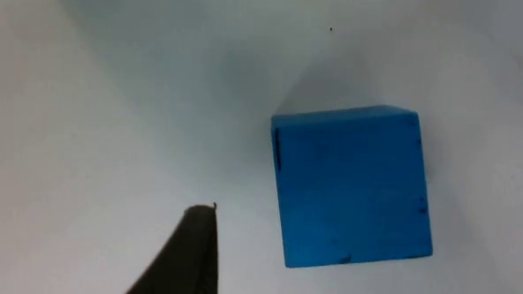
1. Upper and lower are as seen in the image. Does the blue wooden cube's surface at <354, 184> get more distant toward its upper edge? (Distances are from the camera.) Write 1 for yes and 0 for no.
0
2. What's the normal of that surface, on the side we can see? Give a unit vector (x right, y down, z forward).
x=-0.01, y=0.11, z=-0.99
